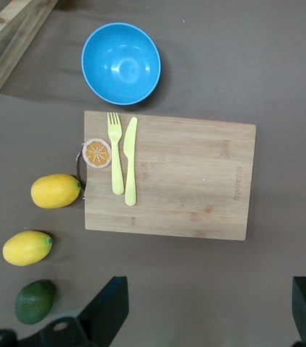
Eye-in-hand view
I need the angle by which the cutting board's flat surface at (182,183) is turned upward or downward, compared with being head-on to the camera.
Downward by 11°.

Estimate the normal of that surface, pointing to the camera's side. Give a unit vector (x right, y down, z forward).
[-0.22, 0.16, -0.96]

